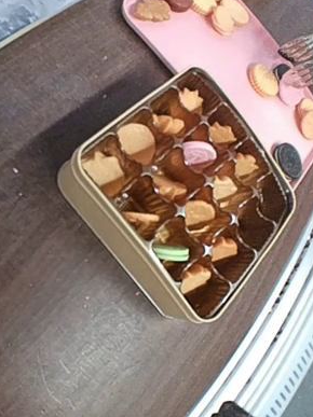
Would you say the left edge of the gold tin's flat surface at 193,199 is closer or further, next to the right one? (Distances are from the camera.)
Closer

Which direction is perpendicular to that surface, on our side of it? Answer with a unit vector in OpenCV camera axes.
(0.51, -0.18, -0.84)

